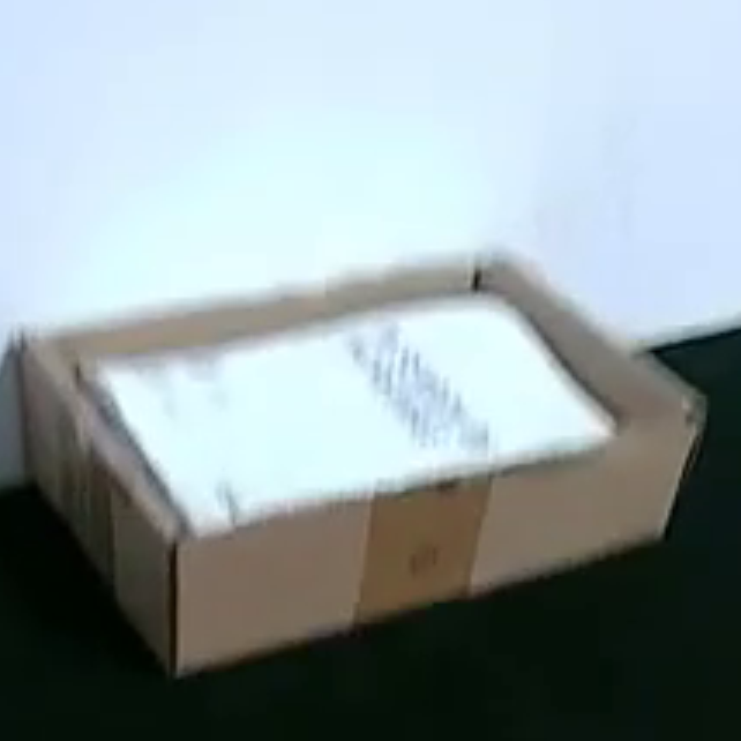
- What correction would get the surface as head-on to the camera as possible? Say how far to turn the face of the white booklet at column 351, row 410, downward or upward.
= Turn it down by 57°.
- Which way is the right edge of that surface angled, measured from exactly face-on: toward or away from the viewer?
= Away.
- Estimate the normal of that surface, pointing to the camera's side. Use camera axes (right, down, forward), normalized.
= [0.12, -0.84, -0.52]
